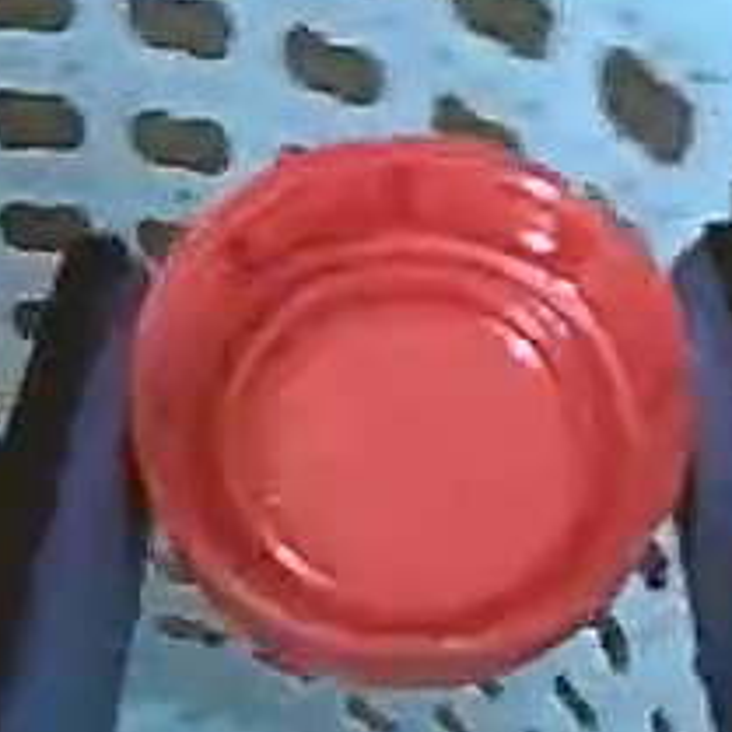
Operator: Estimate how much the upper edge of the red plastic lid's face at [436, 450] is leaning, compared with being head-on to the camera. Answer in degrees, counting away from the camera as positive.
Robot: 1
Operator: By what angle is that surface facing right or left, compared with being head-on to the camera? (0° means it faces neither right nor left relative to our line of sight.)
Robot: 0 degrees
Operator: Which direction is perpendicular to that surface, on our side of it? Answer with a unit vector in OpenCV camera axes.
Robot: [-0.03, -0.06, -1.00]
